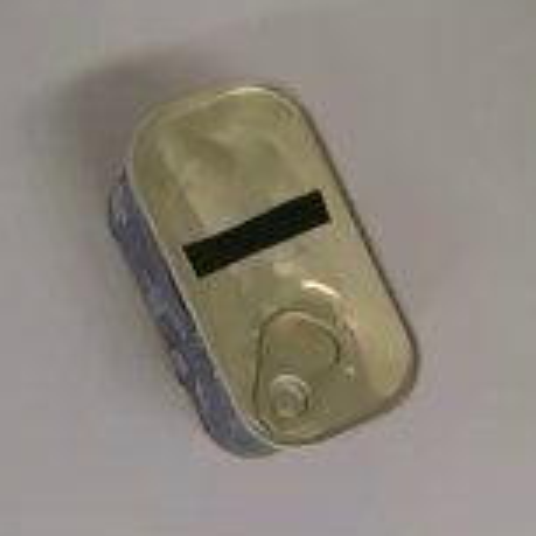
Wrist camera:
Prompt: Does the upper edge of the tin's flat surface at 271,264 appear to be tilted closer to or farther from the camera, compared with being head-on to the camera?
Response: farther from the camera

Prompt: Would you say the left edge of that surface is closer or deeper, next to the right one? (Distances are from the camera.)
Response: closer

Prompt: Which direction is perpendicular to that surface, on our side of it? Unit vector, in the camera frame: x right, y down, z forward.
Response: x=0.26, y=-0.22, z=-0.94

